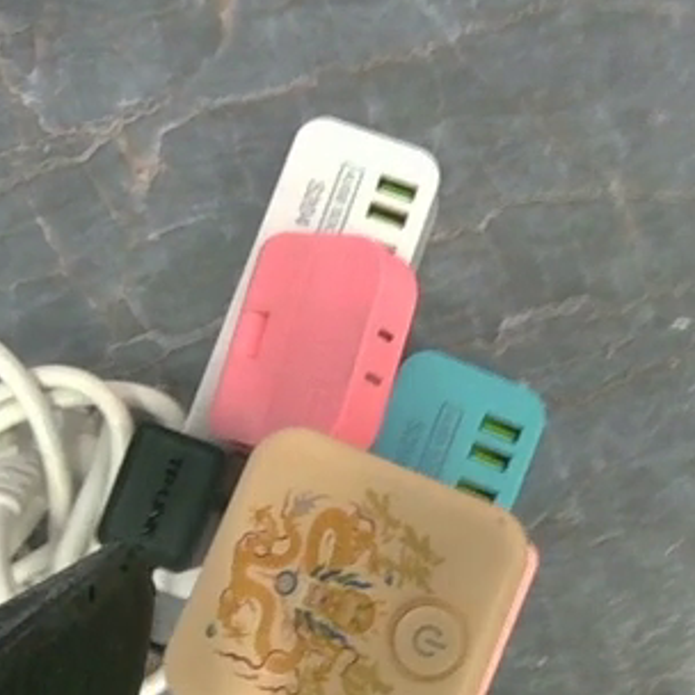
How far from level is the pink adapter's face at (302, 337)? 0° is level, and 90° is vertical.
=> 34°
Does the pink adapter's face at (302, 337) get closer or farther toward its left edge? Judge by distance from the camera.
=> Farther
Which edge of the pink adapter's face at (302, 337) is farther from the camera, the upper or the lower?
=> Upper
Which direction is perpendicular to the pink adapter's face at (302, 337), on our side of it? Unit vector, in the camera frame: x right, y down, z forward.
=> x=-0.59, y=-0.30, z=-0.75
